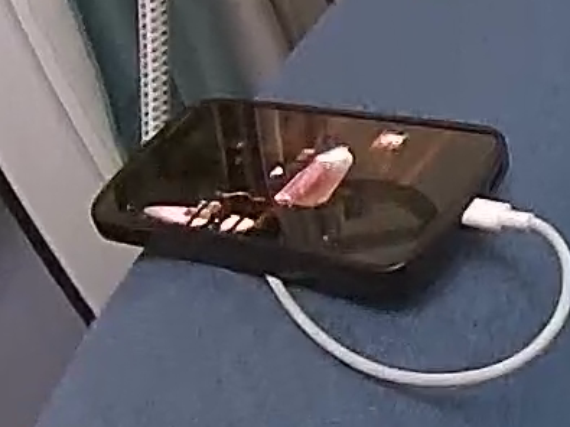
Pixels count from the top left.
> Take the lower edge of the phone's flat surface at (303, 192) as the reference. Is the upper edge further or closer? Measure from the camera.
further
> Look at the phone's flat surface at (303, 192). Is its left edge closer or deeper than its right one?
deeper
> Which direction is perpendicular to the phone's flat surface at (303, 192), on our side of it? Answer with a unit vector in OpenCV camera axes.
(-0.32, -0.78, -0.54)
